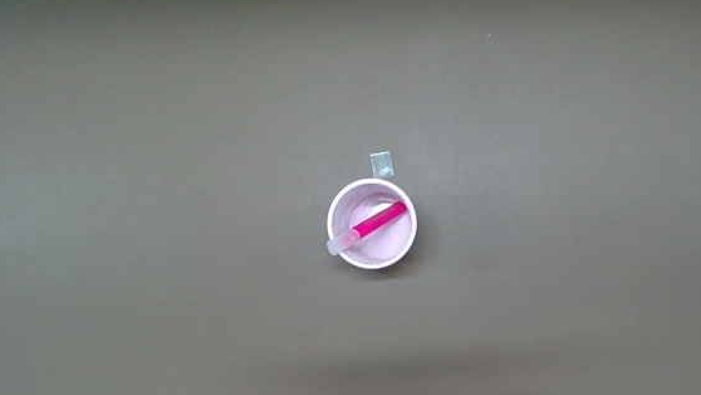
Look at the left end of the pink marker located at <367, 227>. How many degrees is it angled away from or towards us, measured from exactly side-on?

41° towards us

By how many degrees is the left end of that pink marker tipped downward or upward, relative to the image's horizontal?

31° downward

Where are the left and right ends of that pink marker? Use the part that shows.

<328, 249> and <405, 204>

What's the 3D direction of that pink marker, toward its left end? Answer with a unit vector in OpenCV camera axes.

(-0.68, 0.35, -0.65)

